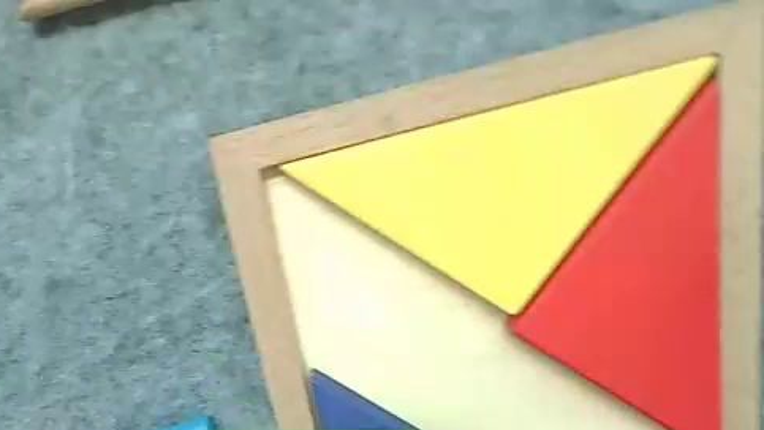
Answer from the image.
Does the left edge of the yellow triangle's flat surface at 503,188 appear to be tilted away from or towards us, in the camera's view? Towards us.
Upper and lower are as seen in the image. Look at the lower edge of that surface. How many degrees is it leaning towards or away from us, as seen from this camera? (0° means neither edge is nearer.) 6° away from us.
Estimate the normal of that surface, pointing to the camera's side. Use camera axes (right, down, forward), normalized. (0.11, 0.12, -0.99)
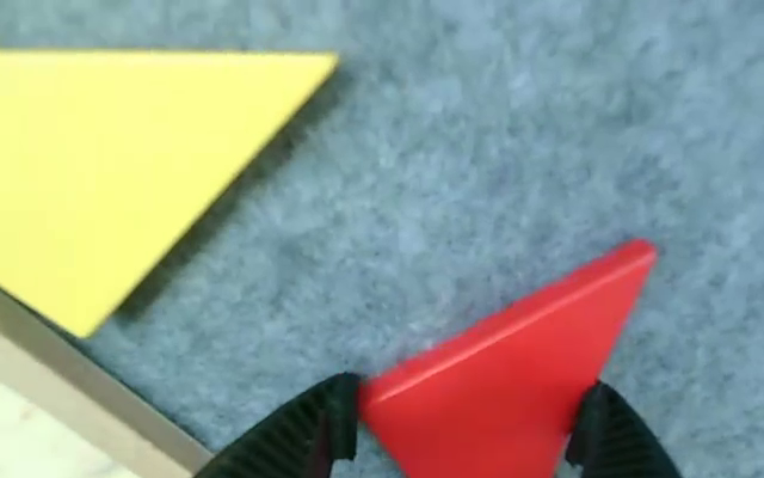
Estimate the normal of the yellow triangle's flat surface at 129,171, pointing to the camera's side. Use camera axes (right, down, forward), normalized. (0.04, 0.37, -0.93)
